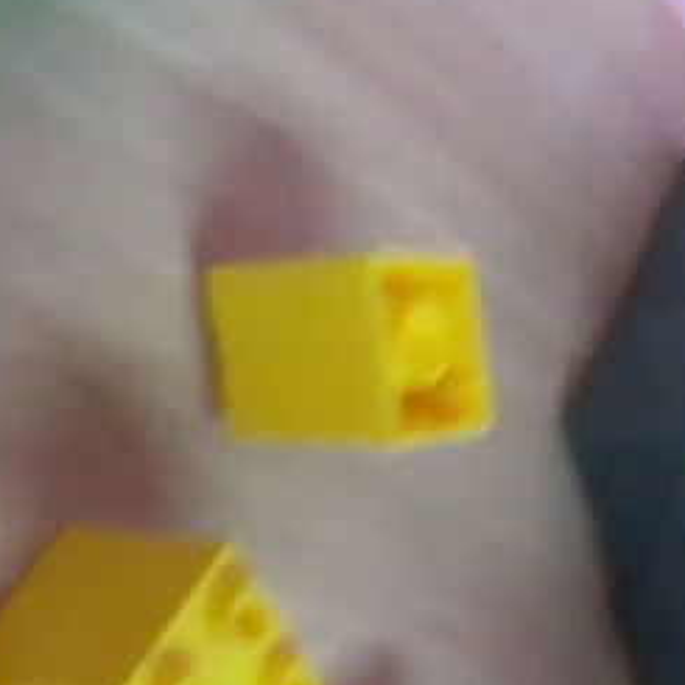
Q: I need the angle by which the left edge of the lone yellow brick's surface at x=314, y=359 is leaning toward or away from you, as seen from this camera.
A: Away from me by 41°.
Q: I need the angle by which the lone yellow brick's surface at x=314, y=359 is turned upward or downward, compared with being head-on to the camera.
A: Downward by 7°.
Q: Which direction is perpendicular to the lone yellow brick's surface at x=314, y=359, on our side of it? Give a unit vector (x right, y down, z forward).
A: [-0.64, 0.07, -0.77]
